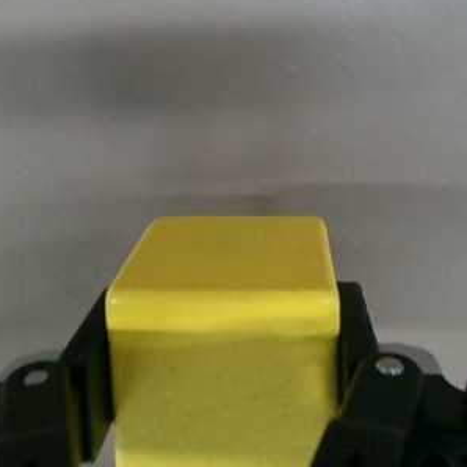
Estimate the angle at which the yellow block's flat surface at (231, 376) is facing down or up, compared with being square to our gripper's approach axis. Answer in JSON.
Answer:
{"direction": "down", "degrees": 4}
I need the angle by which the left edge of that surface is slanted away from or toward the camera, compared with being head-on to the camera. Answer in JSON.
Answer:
{"direction": "away", "degrees": 7}
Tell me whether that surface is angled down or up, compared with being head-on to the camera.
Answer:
down
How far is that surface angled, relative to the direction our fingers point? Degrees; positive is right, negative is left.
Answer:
-3
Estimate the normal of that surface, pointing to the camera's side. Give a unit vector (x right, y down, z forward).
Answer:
[-0.09, 0.40, -0.91]
